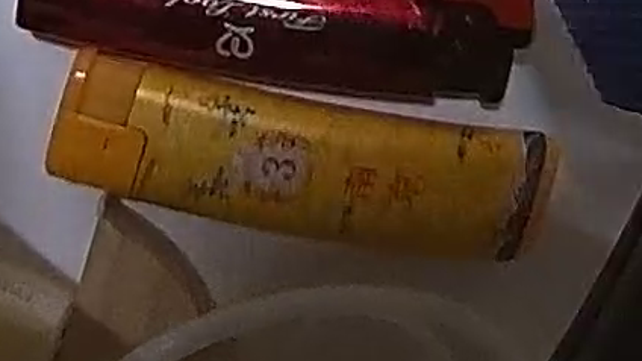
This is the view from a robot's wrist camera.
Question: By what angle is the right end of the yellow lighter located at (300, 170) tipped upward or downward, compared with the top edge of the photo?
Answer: downward by 12°

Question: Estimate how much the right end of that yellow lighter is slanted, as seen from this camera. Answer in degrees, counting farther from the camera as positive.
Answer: 4

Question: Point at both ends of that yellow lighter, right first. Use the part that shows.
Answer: (547, 206) and (58, 103)

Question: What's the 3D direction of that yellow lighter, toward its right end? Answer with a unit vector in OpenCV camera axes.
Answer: (0.97, 0.25, 0.09)

